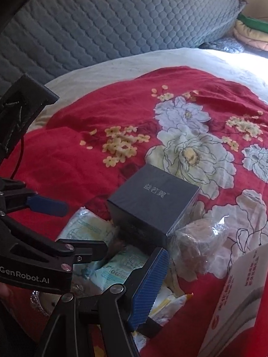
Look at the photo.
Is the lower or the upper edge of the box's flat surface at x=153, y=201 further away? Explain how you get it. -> Normal (right, down, forward): (-0.07, -0.73, -0.68)
Result: the upper edge
